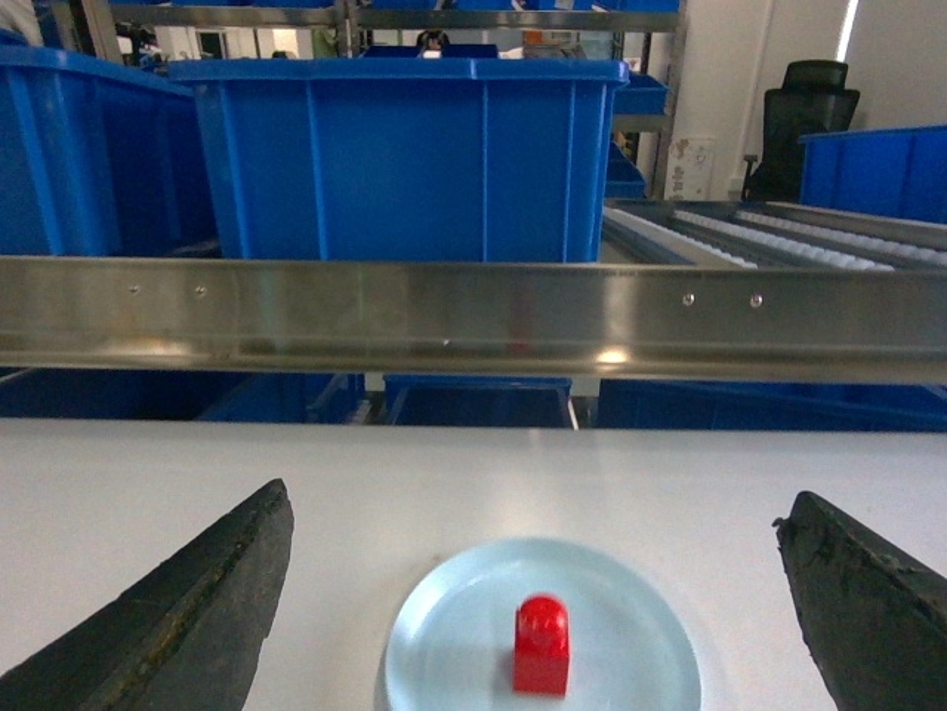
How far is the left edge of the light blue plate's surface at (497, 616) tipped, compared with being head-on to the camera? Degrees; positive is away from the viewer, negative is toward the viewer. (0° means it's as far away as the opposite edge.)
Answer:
-1
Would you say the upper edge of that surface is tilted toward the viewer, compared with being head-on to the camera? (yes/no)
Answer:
no
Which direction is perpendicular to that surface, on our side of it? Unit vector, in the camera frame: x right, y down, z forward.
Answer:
(-0.01, -0.88, -0.48)
